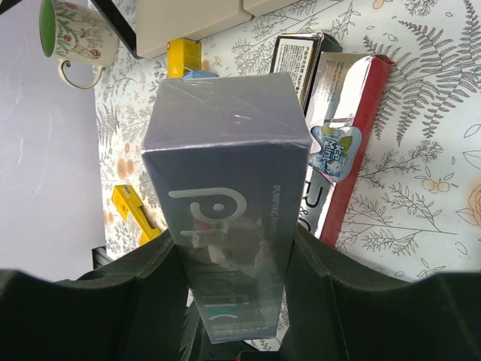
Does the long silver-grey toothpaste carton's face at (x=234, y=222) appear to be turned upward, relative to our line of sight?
no
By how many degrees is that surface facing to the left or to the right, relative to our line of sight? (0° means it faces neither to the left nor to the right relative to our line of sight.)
3 degrees to the right
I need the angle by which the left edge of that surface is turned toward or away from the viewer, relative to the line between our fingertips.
3 degrees toward the viewer
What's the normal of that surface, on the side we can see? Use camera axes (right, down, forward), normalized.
(0.04, 0.71, -0.70)
